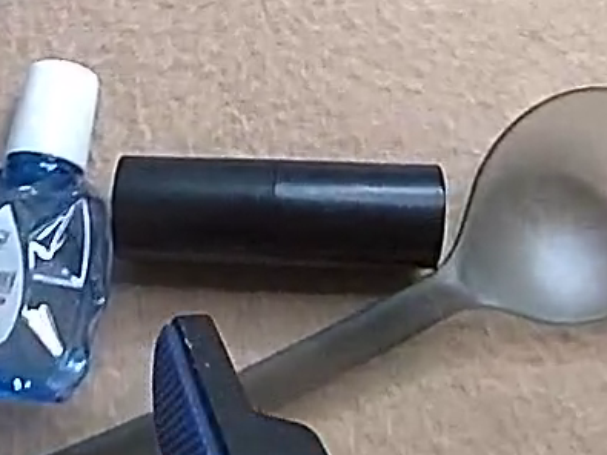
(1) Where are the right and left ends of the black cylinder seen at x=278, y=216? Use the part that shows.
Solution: x=446, y=223 and x=110, y=207
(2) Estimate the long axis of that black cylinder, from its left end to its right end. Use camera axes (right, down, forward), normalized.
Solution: x=1.00, y=0.06, z=0.03
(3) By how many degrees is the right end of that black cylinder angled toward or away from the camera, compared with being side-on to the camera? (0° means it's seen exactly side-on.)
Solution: 0 degrees
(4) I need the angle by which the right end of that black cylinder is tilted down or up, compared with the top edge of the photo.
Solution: 3 degrees down
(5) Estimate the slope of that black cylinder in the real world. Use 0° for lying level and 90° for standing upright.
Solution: 1 degree
